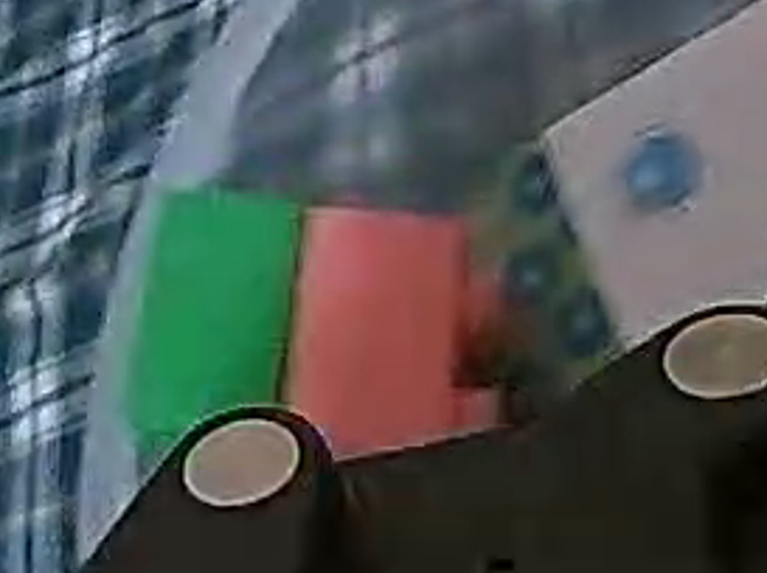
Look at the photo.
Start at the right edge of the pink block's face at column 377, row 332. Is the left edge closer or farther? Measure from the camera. Farther.
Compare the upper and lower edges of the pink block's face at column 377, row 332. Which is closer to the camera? The lower edge.
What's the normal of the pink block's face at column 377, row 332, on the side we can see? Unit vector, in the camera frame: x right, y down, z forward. [-0.17, -0.47, -0.87]
